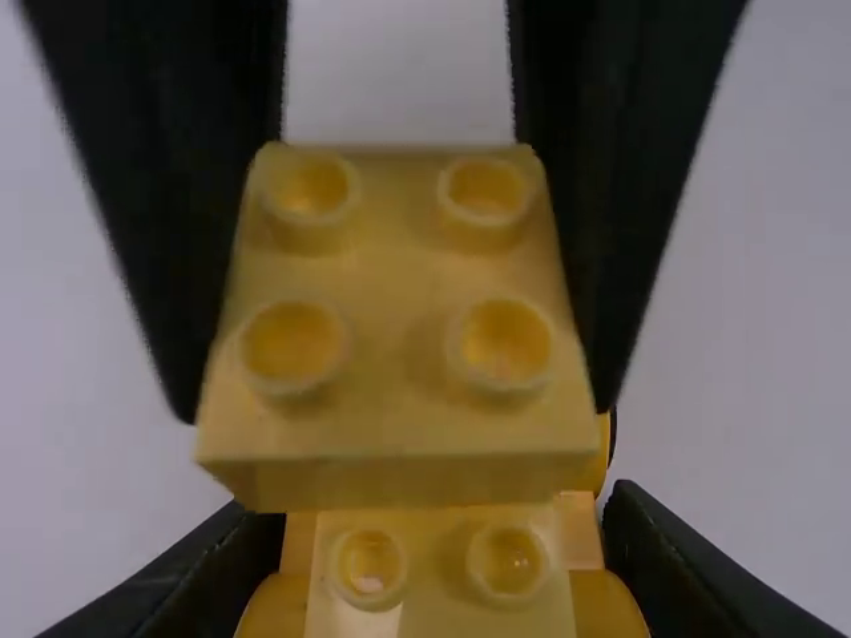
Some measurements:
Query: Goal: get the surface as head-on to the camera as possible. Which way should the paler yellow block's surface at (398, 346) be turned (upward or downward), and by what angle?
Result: turn it down by 21°
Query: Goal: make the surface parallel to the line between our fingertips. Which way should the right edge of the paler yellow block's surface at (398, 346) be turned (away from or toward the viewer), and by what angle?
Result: turn it toward the viewer by 3°
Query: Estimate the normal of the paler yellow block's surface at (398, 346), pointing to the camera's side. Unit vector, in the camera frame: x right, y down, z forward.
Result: x=0.02, y=-0.40, z=-0.92
